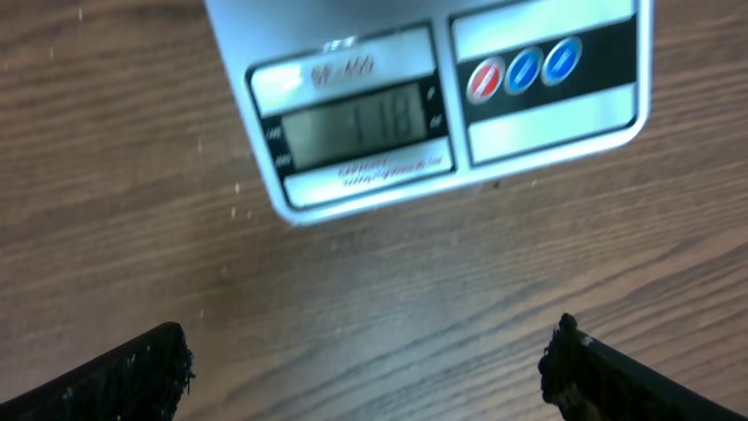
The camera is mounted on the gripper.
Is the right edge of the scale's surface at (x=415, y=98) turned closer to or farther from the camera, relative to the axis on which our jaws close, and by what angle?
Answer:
4 deg farther
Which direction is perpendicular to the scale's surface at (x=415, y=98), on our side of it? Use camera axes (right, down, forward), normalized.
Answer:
[0.06, 0.33, -0.94]
